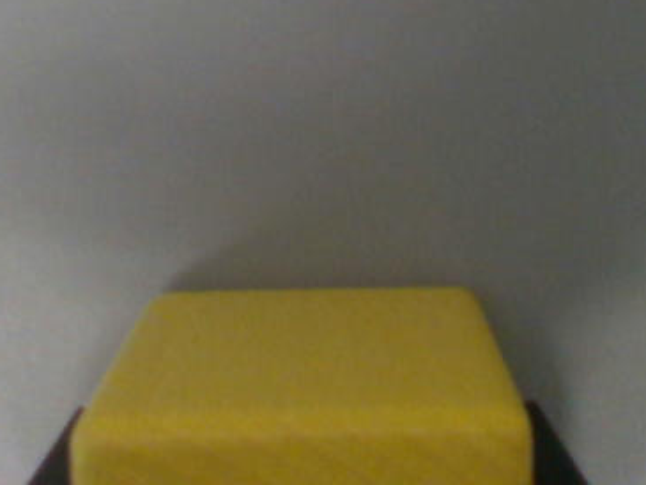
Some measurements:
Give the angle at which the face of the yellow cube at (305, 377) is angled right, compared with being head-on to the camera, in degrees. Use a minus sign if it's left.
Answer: -3
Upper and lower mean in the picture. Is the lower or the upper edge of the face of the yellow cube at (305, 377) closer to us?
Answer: The lower edge.
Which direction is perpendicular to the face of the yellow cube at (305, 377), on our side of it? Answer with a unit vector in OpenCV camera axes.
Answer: [-0.02, -0.96, -0.28]
